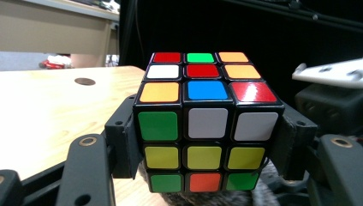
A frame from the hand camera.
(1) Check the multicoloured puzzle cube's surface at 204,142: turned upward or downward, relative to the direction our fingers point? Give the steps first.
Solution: Normal (right, down, forward): (0.00, 0.48, -0.87)
Fingers: (0.00, -0.30, 0.95)
Result: downward
